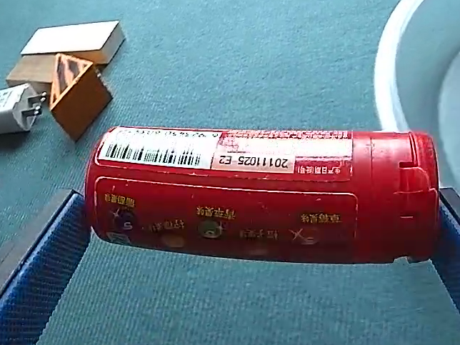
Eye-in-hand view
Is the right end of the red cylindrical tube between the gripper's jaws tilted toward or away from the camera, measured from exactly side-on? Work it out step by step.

Ends: right <439, 198>; left <85, 181>
Axis, left to right (right, down, forward): [0.97, 0.05, -0.23]
Result: toward the camera

